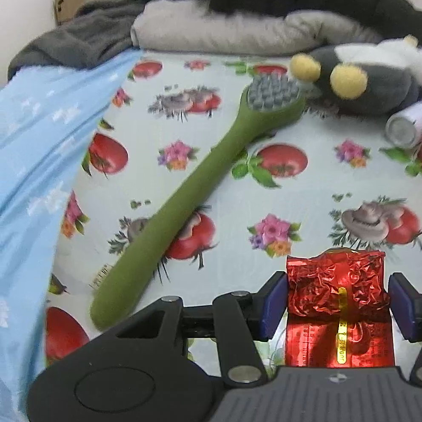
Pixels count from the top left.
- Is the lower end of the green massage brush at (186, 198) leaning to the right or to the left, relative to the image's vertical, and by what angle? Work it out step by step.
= Ends: lower (98, 329); upper (293, 79)
Result: left by 38 degrees
